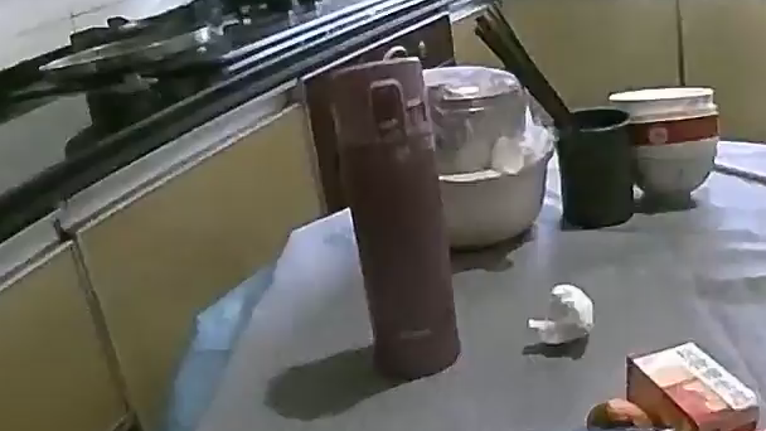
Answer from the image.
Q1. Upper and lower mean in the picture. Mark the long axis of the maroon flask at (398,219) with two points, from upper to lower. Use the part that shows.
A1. (364,62) and (429,377)

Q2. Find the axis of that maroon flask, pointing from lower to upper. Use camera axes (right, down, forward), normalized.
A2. (-0.19, -0.90, -0.38)

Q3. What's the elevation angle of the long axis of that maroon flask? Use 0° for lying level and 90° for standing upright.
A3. 87°

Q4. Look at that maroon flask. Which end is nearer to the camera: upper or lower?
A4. The upper end

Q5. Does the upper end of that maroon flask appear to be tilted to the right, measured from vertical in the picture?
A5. No

